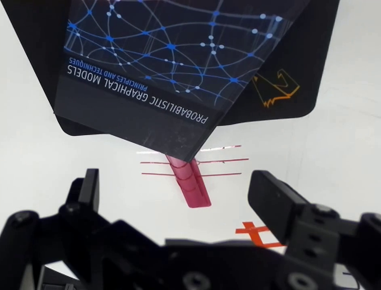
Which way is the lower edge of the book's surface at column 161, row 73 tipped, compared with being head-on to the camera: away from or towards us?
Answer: away
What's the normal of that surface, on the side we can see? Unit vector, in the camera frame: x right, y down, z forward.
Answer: (0.00, 0.66, -0.75)
